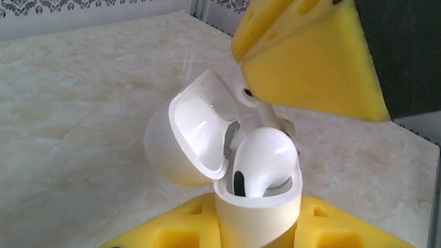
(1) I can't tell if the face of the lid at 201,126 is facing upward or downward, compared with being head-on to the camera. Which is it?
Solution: Up.
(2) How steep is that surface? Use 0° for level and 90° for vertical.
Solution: 40°.
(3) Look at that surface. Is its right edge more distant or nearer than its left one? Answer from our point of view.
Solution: More distant.
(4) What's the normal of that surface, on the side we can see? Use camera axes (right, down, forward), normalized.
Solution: x=0.79, y=-0.47, z=-0.39
